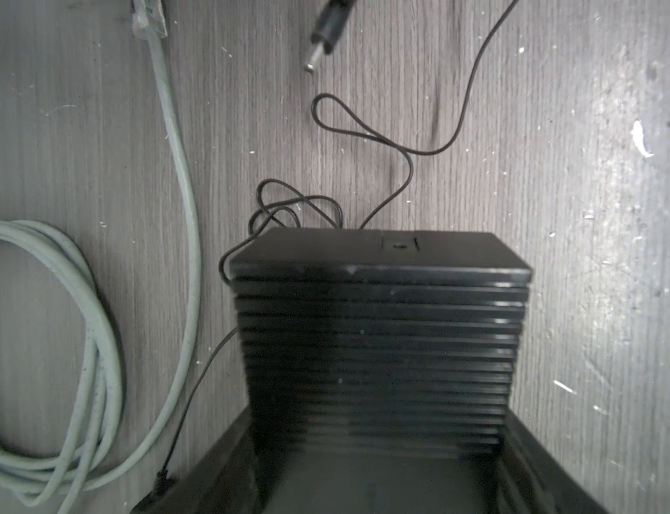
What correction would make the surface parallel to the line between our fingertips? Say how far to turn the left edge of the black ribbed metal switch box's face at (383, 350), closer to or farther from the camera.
turn it 3° closer to the camera
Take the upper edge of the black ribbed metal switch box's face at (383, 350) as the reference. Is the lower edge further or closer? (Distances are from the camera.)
further
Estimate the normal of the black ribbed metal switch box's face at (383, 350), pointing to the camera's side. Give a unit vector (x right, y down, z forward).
x=-0.17, y=0.32, z=-0.93
